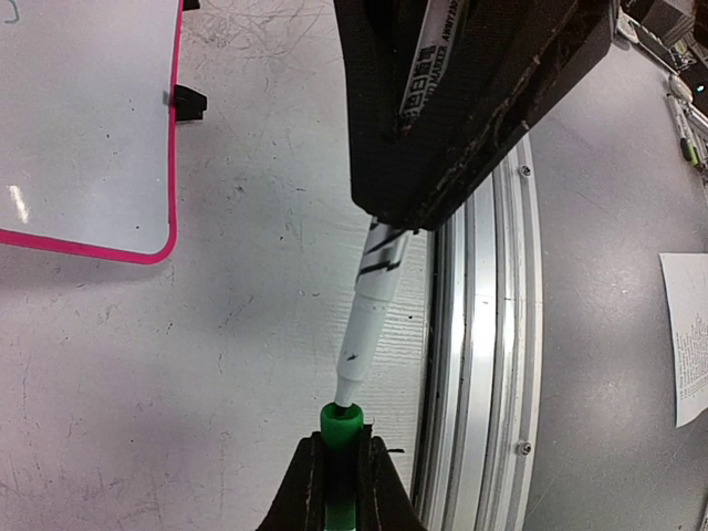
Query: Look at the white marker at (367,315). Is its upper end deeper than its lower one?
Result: No.
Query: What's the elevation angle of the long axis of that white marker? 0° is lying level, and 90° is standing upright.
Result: 24°.
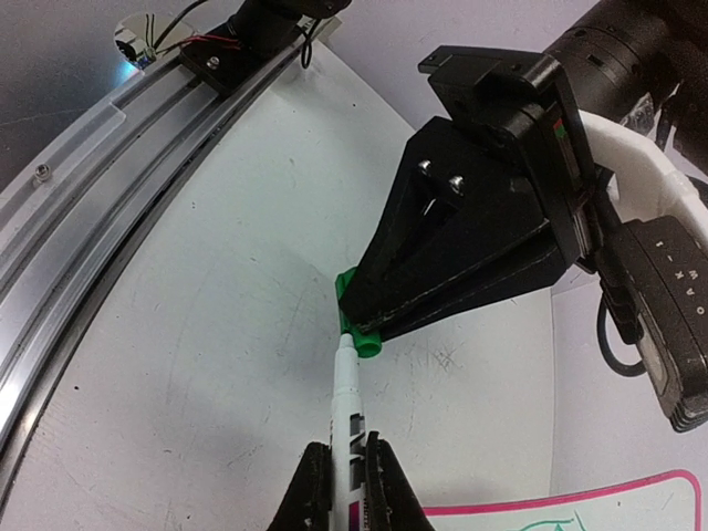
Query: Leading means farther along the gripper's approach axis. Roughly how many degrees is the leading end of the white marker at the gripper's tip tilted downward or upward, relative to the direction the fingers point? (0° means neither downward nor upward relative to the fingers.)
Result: 2° up.
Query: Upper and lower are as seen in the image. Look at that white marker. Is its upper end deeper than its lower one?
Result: Yes.
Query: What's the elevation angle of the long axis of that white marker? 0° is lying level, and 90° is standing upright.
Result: 27°.
